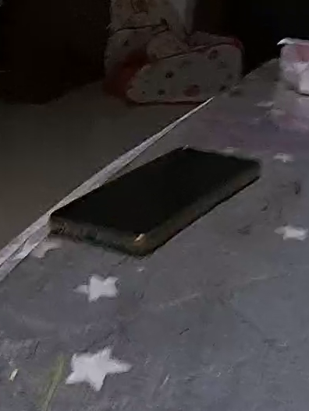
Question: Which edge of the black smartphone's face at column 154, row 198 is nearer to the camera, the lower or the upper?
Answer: lower

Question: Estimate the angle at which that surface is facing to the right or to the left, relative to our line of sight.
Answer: 3 degrees left

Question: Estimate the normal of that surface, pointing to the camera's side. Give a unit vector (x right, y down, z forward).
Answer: [-0.02, -0.93, -0.38]

